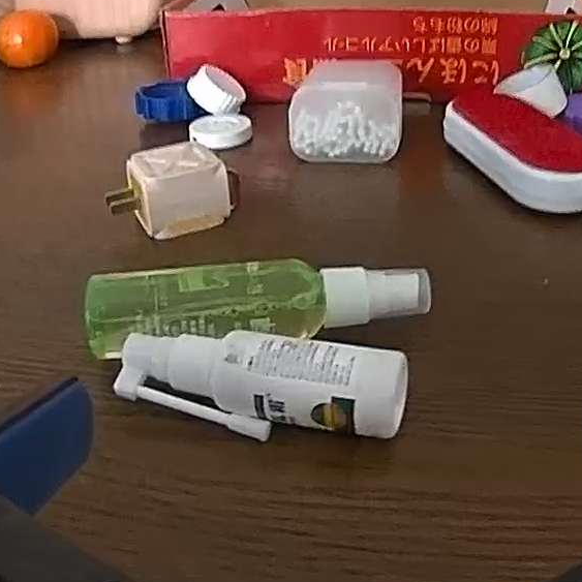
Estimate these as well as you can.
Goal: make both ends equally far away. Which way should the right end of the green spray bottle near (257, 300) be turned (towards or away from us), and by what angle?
Turn it towards us by 2 deg
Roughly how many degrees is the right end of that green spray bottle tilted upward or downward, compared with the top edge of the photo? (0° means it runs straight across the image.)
Up by 1 deg
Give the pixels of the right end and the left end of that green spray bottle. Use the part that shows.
(430, 295) and (84, 302)
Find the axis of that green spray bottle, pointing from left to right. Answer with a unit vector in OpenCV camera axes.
[1.00, -0.03, 0.08]
